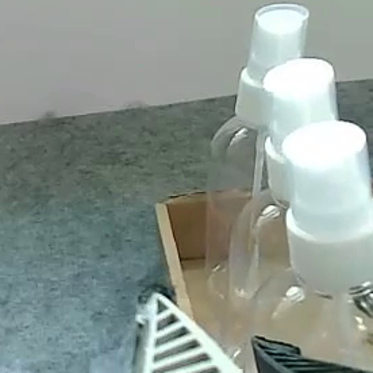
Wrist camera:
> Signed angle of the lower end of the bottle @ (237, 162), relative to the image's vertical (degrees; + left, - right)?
14
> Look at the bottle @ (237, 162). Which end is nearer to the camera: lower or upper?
Upper
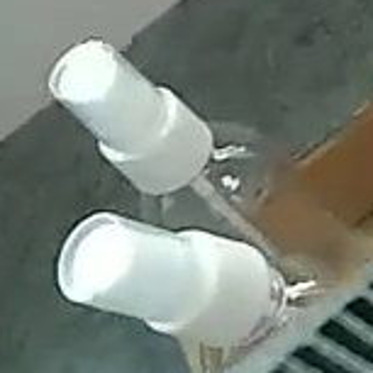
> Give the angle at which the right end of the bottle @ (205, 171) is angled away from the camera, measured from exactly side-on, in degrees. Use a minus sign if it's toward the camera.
41
